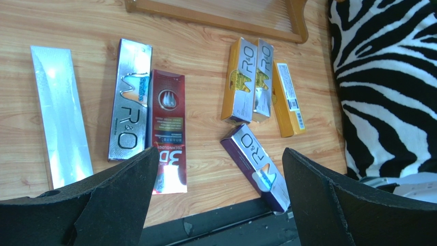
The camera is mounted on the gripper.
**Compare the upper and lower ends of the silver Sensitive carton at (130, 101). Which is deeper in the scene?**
upper

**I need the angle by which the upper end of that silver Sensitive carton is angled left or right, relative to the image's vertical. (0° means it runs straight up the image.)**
6 degrees right

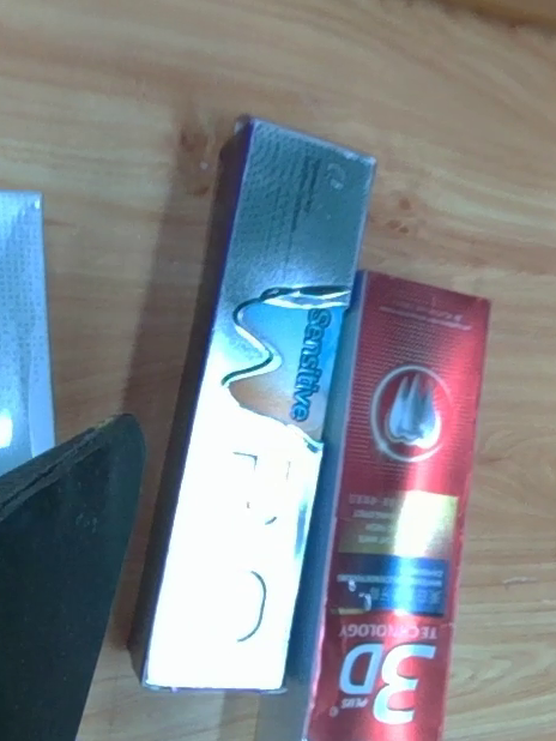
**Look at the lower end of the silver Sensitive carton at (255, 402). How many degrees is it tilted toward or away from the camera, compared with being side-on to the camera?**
4 degrees toward

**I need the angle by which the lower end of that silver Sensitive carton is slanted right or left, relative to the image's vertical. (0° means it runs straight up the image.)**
12 degrees left

